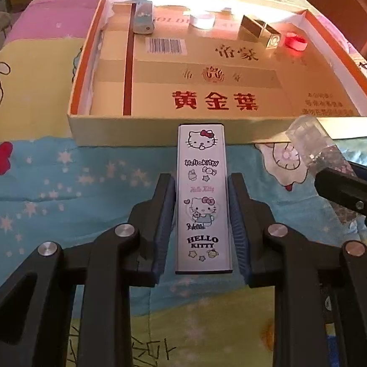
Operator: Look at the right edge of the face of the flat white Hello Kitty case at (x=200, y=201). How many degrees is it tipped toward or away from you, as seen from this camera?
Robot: 3 degrees away
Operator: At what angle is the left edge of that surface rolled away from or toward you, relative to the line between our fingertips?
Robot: 3 degrees toward
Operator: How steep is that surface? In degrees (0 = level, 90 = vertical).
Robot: 11 degrees
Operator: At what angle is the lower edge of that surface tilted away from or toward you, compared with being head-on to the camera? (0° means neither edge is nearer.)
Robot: 16 degrees toward
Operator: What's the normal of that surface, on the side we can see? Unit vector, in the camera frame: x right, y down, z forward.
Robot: (0.00, -0.34, -0.94)
